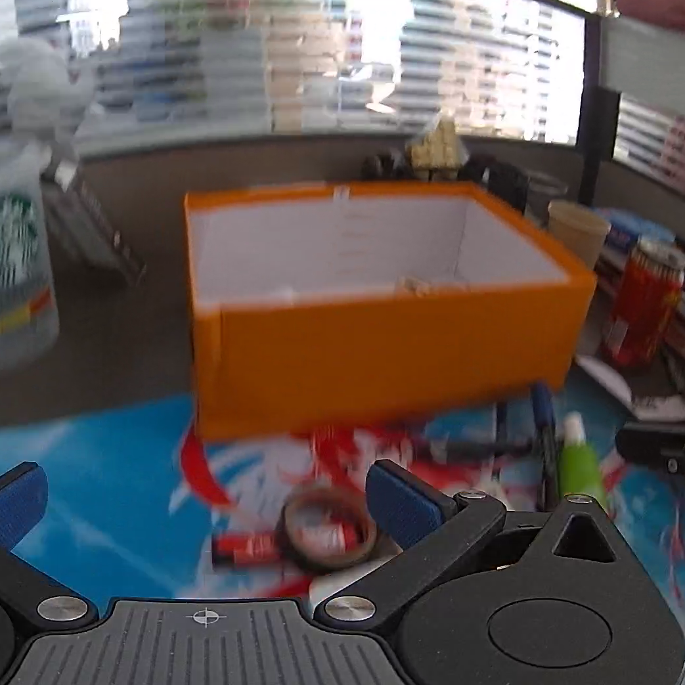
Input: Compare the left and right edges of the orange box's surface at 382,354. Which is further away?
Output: right
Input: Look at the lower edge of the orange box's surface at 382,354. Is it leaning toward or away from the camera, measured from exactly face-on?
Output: away
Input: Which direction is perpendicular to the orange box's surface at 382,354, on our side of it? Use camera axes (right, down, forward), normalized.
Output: x=0.28, y=0.56, z=-0.78
